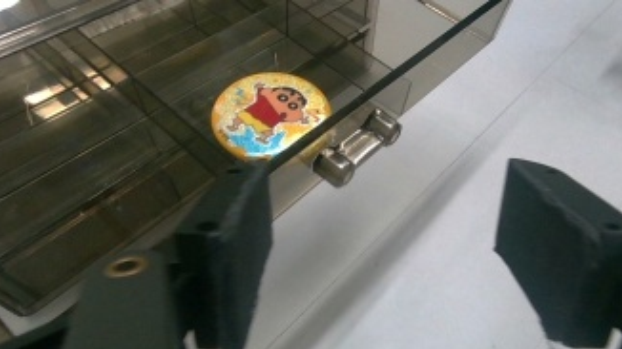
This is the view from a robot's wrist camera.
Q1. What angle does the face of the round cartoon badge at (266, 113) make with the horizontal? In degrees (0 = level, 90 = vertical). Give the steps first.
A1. Normal (right, down, forward): x=-0.01, y=-0.60, z=-0.80
Up: x=0.01, y=-0.63, z=-0.78
Result: 3 degrees

